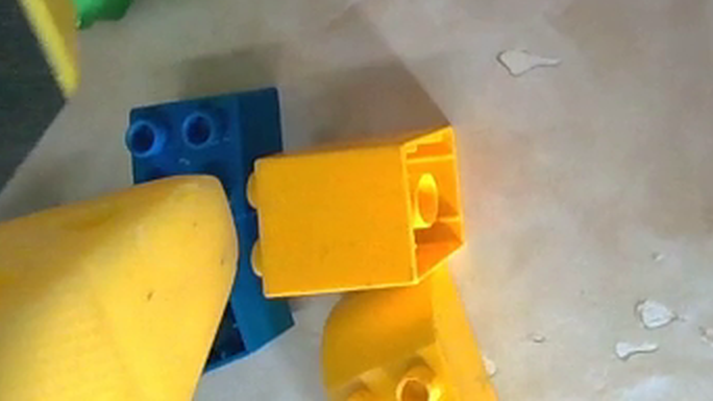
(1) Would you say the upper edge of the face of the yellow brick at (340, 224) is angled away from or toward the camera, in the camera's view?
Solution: toward the camera
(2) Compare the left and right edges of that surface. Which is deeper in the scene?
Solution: the left edge
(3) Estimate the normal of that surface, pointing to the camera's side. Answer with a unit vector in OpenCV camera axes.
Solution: x=-0.44, y=0.18, z=-0.88
